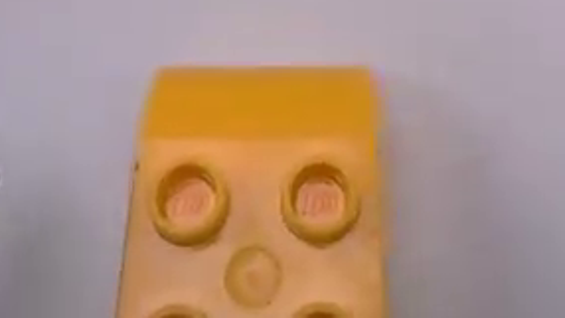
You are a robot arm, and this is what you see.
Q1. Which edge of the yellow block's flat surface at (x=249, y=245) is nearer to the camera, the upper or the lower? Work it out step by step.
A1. Normal (right, down, forward): [-0.02, -0.26, -0.96]
Result: lower

